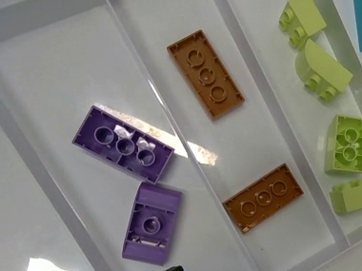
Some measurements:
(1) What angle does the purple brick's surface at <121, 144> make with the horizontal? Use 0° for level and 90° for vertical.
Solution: 4 deg
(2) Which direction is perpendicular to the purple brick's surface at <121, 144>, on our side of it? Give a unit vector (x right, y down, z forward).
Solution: x=-0.03, y=-0.10, z=-0.99
